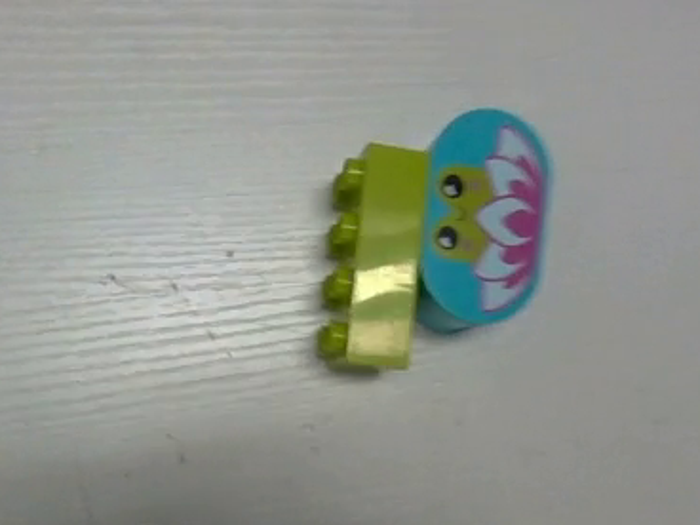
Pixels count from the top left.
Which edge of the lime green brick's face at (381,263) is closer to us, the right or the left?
The left edge
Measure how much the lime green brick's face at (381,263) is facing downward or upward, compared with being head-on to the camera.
9 degrees upward
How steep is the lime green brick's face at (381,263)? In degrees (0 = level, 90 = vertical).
1 degree
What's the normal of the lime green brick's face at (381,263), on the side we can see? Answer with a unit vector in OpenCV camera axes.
x=0.18, y=-0.15, z=-0.97
